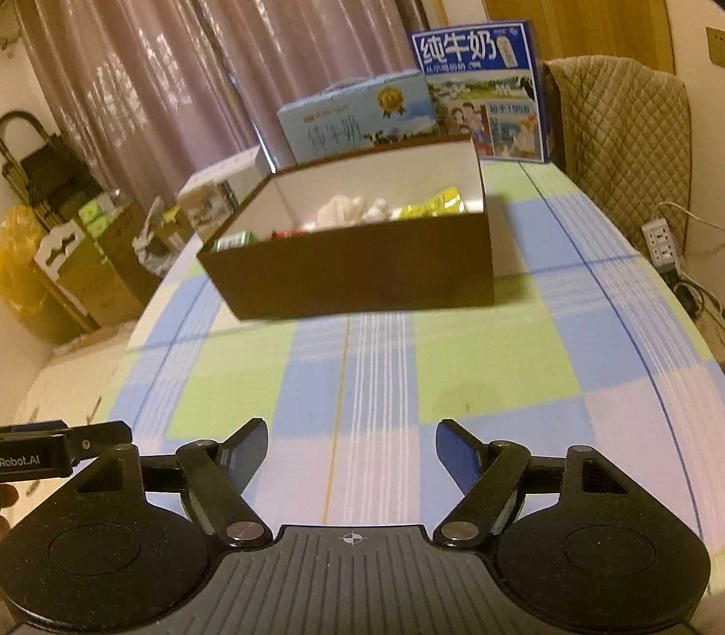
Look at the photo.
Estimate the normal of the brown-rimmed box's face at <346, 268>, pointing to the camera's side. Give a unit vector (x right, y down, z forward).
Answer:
[-0.21, 0.72, -0.67]
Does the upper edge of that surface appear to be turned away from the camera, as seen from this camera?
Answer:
no
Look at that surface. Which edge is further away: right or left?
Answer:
the left edge
